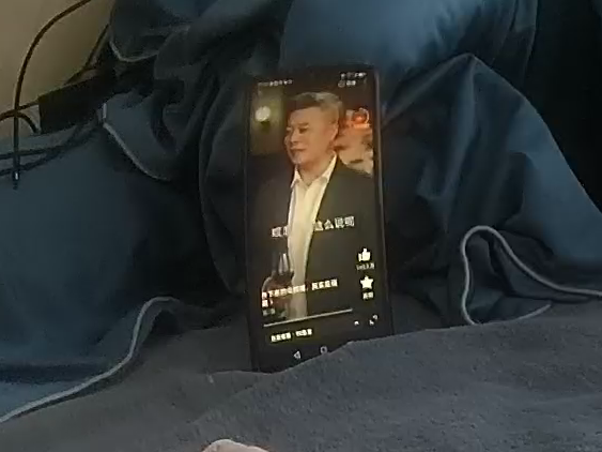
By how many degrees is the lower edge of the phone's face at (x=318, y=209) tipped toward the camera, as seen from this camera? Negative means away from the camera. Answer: 16
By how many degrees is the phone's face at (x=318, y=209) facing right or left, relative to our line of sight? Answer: 2 degrees right.
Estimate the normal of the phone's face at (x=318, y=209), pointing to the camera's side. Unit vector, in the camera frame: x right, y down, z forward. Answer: (0.01, -0.25, -0.97)
